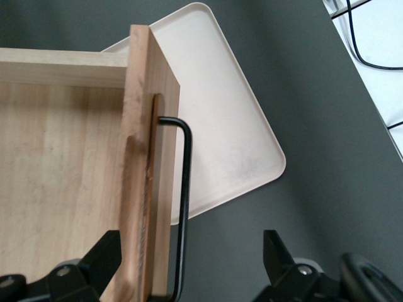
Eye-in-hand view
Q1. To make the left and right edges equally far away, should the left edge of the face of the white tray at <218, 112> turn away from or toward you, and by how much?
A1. turn it 3 degrees toward me

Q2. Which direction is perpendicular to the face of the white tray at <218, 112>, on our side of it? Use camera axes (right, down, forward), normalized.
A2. x=-0.12, y=-0.04, z=-0.99

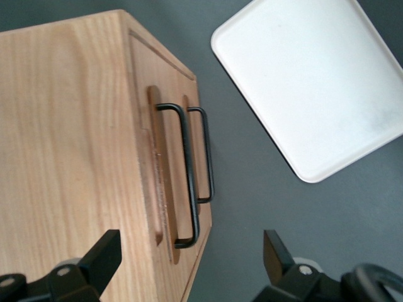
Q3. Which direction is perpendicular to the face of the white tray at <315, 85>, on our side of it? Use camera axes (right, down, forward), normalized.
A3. x=-0.18, y=0.13, z=-0.97

